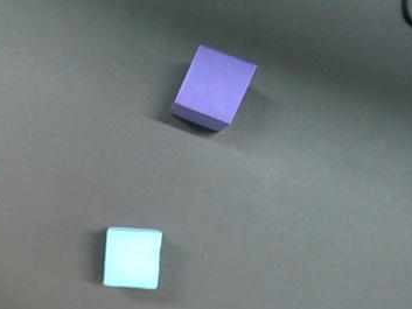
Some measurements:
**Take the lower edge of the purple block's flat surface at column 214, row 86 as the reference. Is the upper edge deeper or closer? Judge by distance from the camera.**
Deeper

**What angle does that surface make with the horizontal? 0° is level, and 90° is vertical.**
9°

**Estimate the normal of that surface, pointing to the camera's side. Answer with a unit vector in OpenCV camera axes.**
x=0.00, y=-0.10, z=-0.99

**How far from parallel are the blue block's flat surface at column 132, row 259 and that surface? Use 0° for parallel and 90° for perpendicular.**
9°

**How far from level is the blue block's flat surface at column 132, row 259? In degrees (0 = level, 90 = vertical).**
1°

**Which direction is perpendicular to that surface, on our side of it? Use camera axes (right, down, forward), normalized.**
x=0.15, y=-0.09, z=-0.98

